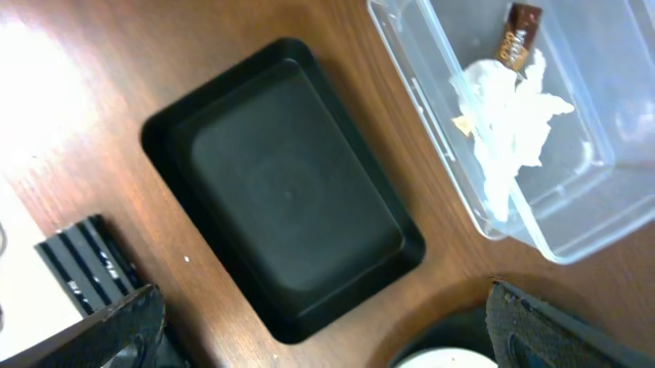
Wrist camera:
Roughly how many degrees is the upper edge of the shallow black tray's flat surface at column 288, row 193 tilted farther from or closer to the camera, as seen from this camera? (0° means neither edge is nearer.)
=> closer to the camera by 6 degrees
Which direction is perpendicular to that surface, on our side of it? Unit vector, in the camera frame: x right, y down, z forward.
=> x=0.11, y=0.07, z=-0.99
